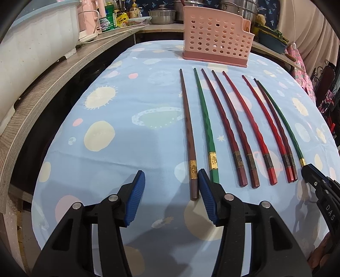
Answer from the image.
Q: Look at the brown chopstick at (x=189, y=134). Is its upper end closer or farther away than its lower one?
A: Farther away.
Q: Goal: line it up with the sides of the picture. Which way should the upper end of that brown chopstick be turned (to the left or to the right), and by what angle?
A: Turn it 6° to the right.
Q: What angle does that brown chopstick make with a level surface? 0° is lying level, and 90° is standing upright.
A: 0°.
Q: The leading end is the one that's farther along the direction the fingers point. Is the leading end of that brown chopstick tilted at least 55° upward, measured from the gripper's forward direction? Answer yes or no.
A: No.
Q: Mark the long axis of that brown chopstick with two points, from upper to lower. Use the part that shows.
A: (x=180, y=68) and (x=194, y=200)
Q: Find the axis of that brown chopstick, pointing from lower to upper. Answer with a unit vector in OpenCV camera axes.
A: (0.00, -0.83, 0.56)
